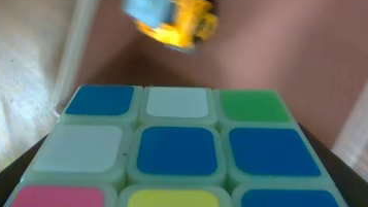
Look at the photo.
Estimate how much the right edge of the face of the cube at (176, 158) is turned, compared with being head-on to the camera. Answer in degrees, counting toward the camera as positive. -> 2
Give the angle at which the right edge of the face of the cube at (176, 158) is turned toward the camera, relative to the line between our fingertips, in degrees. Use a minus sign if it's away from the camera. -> 2
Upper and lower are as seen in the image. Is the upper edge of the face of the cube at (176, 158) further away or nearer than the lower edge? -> Further away.
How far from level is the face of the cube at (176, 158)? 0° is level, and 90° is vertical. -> 70 deg.
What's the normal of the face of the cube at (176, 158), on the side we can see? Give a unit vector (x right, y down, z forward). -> [-0.01, -0.78, -0.63]
